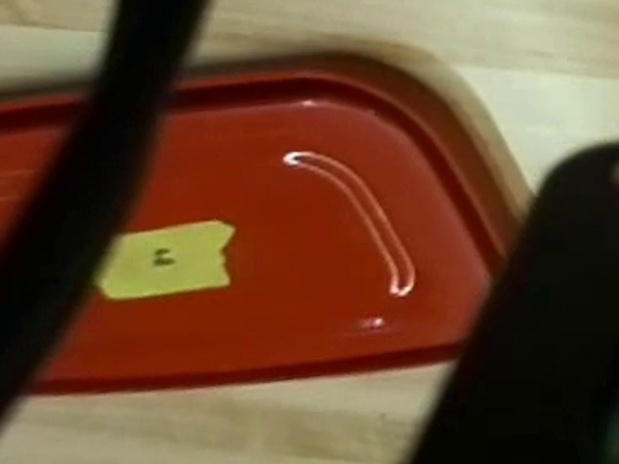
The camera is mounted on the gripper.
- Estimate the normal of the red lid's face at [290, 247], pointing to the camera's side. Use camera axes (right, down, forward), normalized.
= x=-0.47, y=0.66, z=-0.58
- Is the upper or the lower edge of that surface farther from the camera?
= lower
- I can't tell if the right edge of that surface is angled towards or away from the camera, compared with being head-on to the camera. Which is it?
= towards
